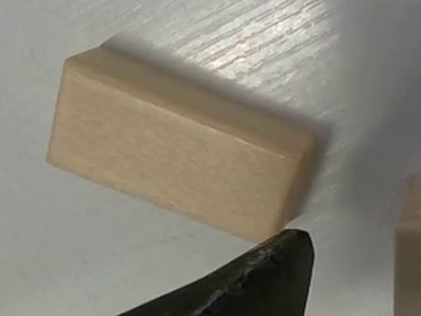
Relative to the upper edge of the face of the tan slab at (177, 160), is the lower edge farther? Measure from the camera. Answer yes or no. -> Yes
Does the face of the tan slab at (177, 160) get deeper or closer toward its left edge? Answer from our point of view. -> Deeper
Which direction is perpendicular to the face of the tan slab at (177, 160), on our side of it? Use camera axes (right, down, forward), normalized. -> [-0.35, 0.37, -0.86]
